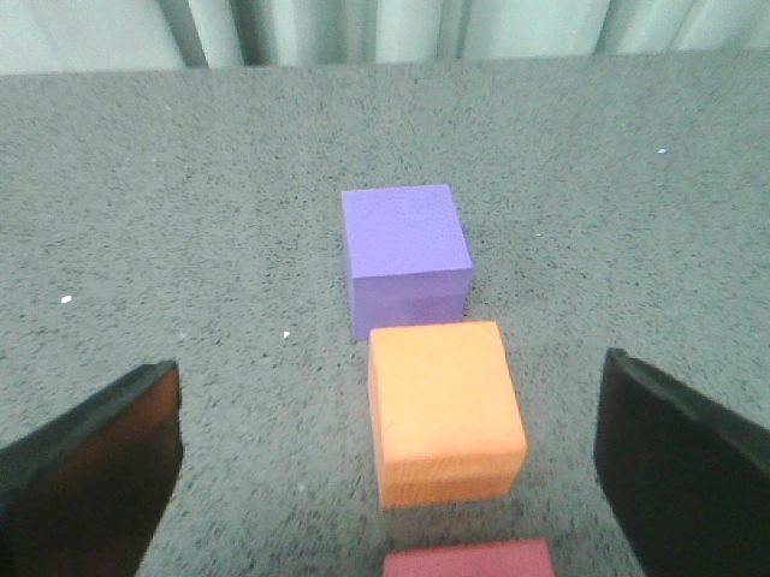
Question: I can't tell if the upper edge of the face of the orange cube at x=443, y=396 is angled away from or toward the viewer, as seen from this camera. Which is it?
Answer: Away from the viewer

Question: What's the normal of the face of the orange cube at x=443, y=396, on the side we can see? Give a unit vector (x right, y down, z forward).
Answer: x=0.02, y=-0.59, z=-0.81

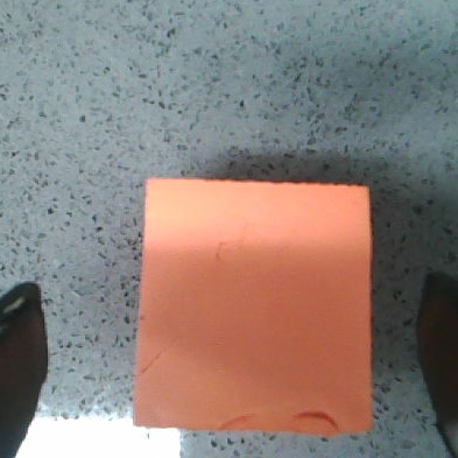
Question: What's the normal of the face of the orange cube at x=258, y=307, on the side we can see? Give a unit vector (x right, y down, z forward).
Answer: x=0.04, y=-0.08, z=-1.00

